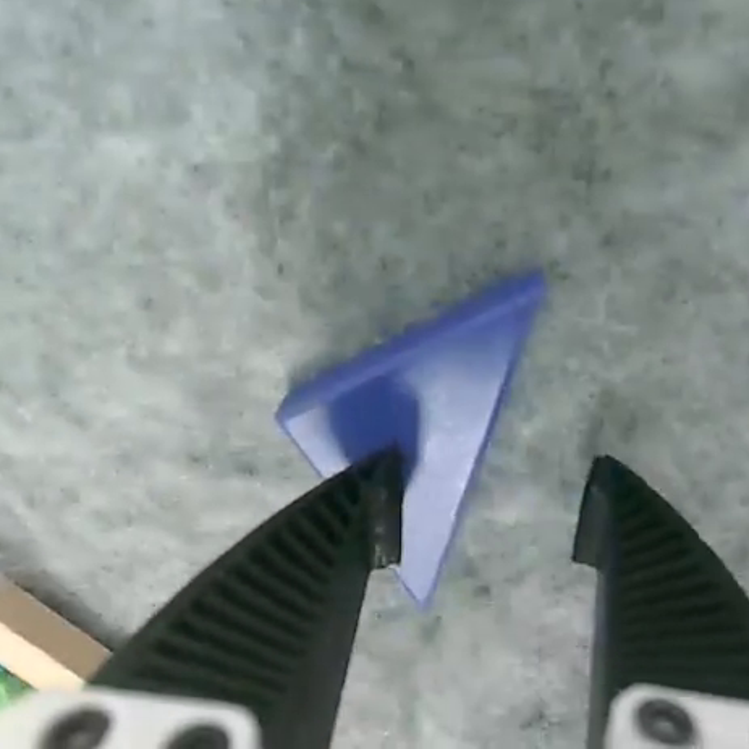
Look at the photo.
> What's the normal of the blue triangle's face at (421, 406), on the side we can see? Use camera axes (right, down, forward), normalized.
x=-0.14, y=0.52, z=-0.84
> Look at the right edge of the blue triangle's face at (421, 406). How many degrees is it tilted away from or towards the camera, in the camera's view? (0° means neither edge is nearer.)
towards by 6°
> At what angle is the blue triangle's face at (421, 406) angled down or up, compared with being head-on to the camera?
down by 34°
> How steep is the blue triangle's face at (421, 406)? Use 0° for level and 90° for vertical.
1°
